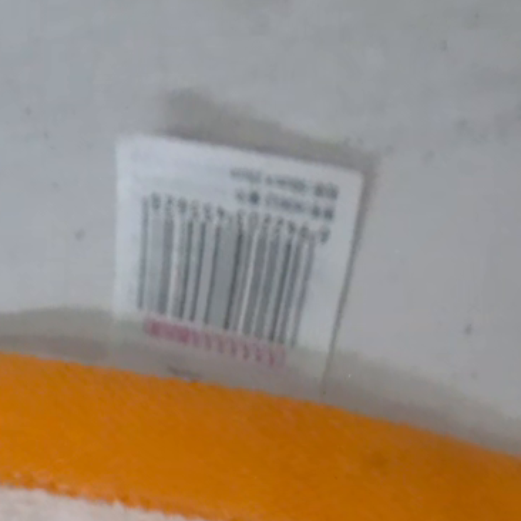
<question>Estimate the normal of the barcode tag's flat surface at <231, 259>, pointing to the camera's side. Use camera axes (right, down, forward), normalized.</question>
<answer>(-0.35, -0.25, -0.90)</answer>
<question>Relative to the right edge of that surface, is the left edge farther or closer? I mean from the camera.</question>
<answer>farther</answer>
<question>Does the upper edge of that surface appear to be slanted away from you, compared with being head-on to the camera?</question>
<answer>yes</answer>
